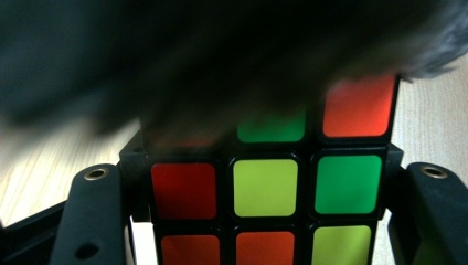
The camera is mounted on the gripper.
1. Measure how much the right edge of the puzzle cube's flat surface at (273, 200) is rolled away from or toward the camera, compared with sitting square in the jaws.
Toward by 2°.
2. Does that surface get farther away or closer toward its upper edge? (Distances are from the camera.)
Closer.
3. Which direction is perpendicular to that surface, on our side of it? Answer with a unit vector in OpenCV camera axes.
(-0.03, 0.17, -0.99)
